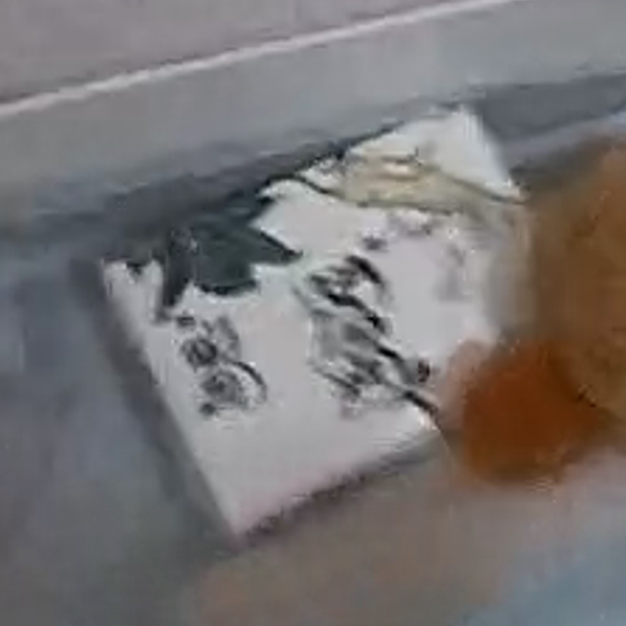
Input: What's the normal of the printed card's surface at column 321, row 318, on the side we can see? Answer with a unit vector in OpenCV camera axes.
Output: [-0.04, -0.33, -0.94]
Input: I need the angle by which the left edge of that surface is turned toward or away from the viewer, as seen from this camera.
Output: away from the viewer by 2°
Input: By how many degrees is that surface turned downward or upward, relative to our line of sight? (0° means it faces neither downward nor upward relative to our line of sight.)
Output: upward by 19°
